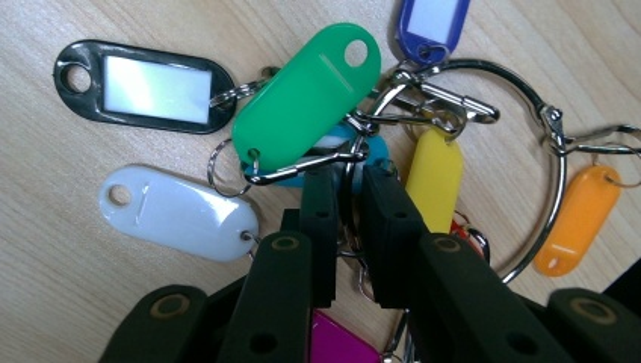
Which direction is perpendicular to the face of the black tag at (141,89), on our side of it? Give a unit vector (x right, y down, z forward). x=0.16, y=0.23, z=-0.96
